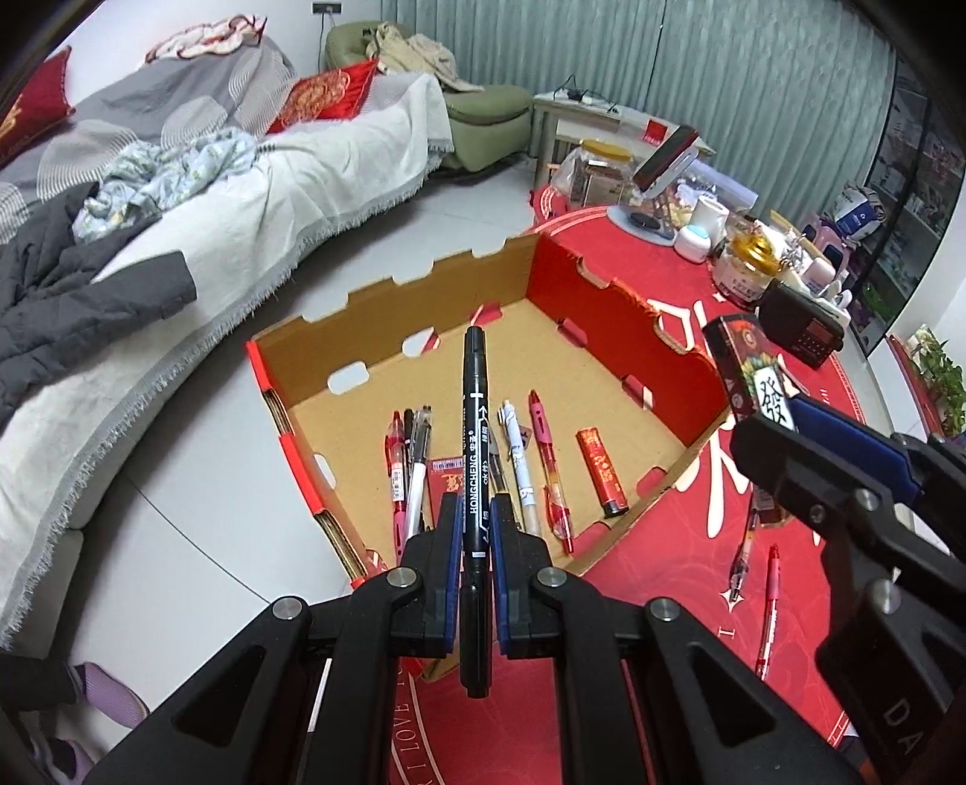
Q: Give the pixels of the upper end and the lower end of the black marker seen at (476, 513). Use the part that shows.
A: (474, 326) and (477, 697)
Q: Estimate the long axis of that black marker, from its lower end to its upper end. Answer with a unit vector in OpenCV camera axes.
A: [-0.02, -0.88, 0.48]
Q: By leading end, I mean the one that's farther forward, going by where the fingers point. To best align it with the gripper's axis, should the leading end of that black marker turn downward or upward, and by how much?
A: Turn it 49° downward.
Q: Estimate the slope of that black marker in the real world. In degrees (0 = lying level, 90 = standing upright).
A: 9°.
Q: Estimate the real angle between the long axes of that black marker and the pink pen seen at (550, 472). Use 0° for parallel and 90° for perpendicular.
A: 8°.
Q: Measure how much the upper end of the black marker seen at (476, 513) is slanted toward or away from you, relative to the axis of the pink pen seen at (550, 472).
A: 6° toward me.
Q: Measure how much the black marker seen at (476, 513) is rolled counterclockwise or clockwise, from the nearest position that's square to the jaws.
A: 0°.
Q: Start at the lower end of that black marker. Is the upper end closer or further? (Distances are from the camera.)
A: Further.
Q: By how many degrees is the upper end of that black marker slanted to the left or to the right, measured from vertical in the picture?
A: 0°.
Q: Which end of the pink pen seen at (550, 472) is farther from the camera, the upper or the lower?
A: The upper end.
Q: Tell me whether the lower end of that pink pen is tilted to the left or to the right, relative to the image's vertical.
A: To the right.
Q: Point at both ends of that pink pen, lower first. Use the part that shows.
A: (566, 555) and (532, 390)
